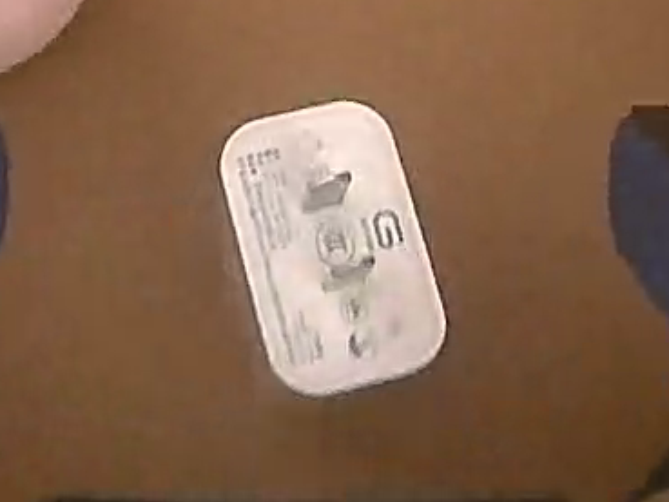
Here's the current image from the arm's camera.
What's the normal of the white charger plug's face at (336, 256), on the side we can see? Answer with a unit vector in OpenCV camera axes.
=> x=0.07, y=-0.13, z=-0.99
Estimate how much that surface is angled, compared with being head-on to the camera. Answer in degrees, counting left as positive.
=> -4
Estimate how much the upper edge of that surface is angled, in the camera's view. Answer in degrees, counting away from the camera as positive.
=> 7
